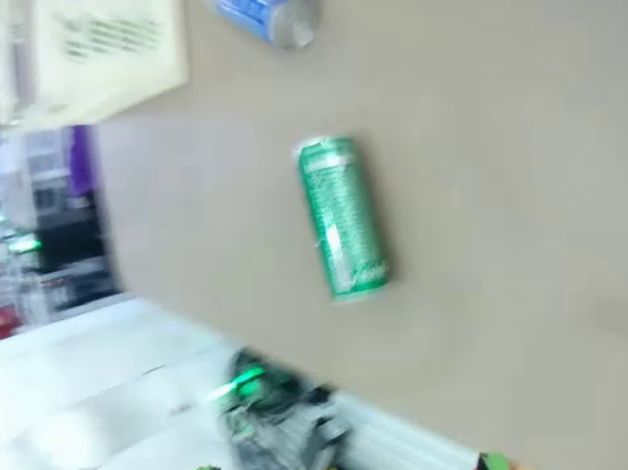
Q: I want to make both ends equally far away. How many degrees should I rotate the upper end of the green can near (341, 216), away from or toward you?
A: turn it 2 degrees toward me
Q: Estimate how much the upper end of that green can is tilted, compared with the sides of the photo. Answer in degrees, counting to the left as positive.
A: 16
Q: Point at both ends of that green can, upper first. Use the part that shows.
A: (318, 137) and (363, 296)
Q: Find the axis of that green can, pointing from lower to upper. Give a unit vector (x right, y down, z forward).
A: [-0.27, -0.96, 0.01]
